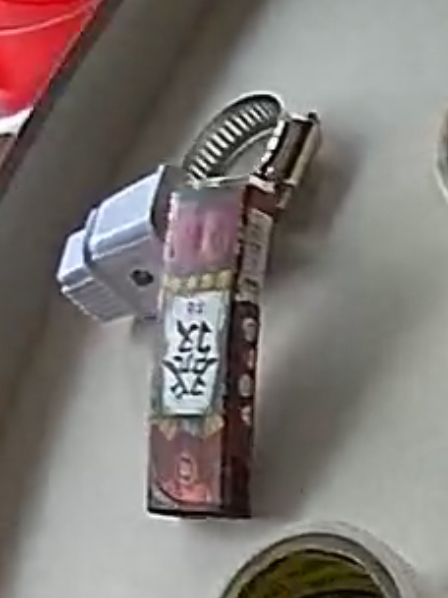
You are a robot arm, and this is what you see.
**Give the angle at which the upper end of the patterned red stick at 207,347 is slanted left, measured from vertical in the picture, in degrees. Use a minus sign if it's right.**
-5

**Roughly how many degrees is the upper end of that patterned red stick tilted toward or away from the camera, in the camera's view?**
away by 8°

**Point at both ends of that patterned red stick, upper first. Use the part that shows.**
227,177 and 198,517

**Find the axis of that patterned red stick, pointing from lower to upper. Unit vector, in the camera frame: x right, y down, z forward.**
x=0.11, y=-0.98, z=0.17

